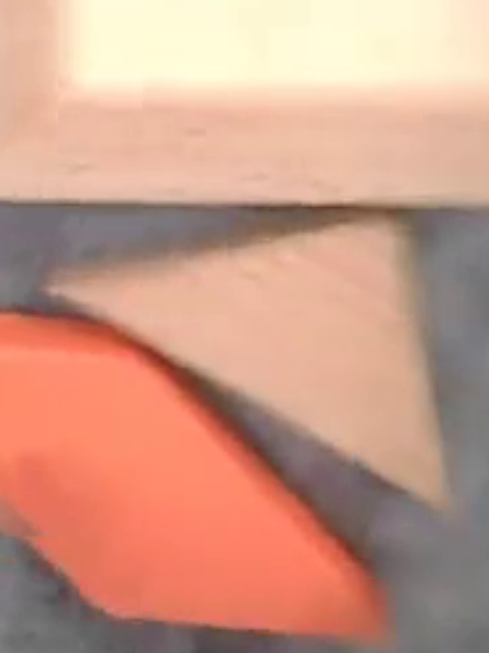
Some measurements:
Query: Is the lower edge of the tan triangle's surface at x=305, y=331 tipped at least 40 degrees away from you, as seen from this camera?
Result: No.
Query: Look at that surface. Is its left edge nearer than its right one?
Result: Yes.
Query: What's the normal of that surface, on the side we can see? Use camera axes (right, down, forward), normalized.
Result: [0.14, 0.48, -0.86]
